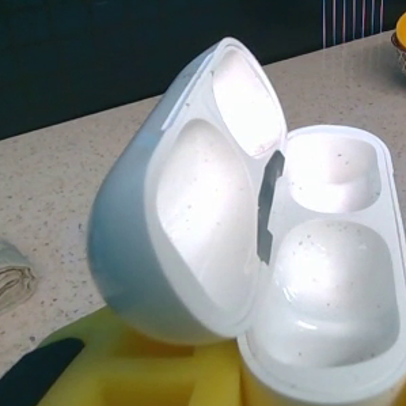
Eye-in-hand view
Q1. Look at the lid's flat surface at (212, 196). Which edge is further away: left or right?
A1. right

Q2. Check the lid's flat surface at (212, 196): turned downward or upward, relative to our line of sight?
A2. up

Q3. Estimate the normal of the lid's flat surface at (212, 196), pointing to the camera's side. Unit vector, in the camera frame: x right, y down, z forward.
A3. [0.78, -0.38, -0.50]

